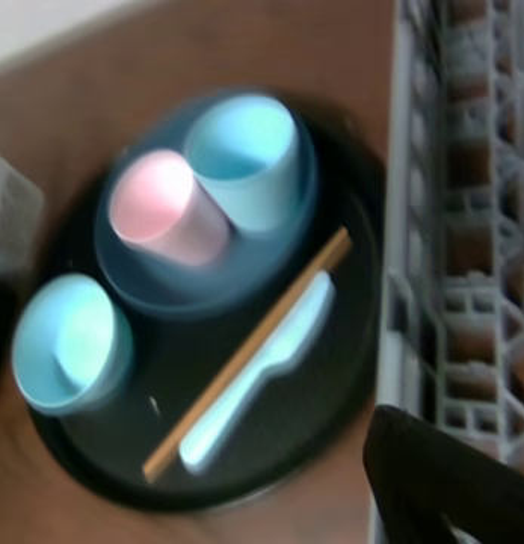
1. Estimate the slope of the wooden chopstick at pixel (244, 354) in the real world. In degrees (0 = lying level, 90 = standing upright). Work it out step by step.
Ends: upper (346, 229); lower (143, 476)
Axis, lower to upper (right, down, forward): x=0.61, y=-0.79, z=0.07
Up: x=-0.39, y=-0.35, z=-0.85
Result: 1°
